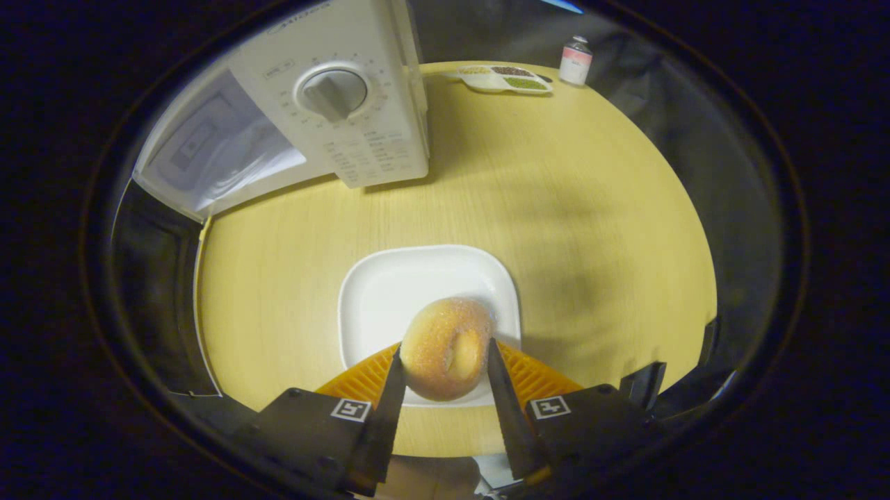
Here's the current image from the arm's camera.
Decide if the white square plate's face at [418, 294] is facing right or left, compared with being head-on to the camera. Left
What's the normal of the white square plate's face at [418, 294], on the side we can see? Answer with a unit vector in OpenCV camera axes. x=-0.11, y=-0.27, z=-0.96
